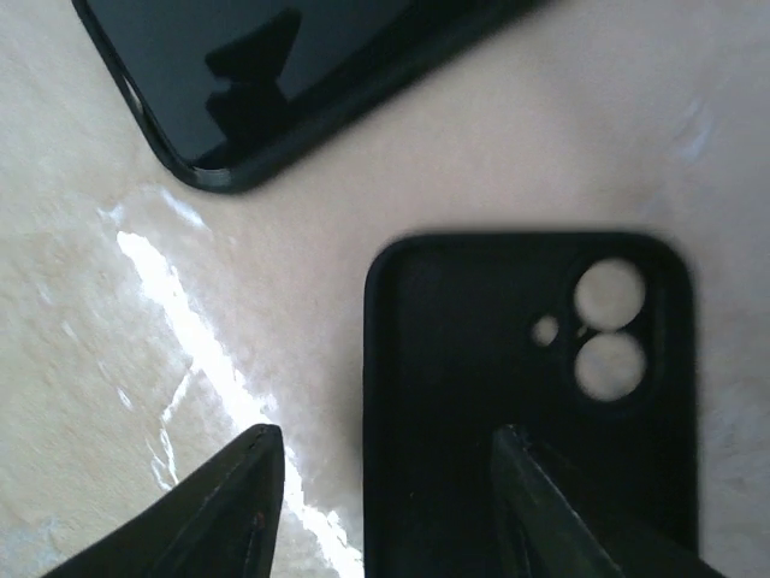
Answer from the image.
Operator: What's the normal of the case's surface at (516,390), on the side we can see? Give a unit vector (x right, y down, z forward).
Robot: [-0.08, -0.02, -1.00]
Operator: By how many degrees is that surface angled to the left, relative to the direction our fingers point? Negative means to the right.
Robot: 4
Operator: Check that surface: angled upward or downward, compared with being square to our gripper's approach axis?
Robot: Up
